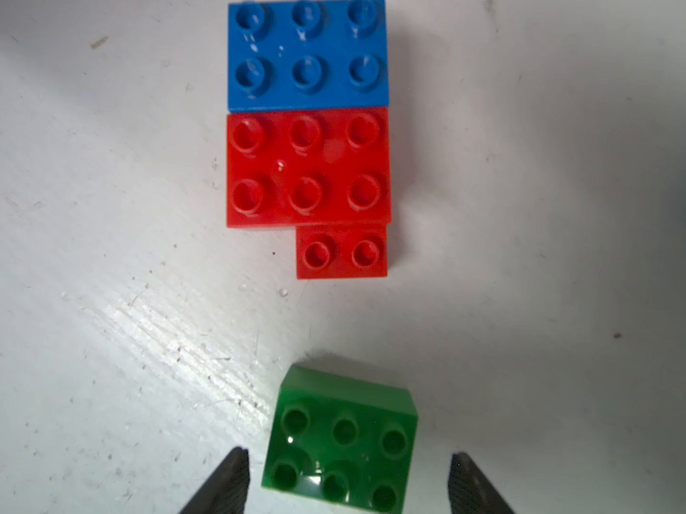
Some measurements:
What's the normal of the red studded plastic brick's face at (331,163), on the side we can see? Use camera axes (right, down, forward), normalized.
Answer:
(-0.07, 0.11, -0.99)
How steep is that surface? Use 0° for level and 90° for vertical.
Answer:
4°
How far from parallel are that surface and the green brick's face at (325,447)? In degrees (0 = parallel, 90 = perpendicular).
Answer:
4°
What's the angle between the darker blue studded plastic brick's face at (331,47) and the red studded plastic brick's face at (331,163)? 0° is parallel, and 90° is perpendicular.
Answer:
2°
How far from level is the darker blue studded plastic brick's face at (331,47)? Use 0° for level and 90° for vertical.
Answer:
3°
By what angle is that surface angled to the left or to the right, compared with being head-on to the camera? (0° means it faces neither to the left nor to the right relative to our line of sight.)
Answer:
4° left
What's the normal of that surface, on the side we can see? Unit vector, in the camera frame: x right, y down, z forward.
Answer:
(-0.04, 0.11, -0.99)
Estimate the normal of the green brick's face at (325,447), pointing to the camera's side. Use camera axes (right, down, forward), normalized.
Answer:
(-0.03, 0.05, -1.00)
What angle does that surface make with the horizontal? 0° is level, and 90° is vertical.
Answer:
7°
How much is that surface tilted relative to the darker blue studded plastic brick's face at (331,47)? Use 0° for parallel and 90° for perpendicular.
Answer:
4°
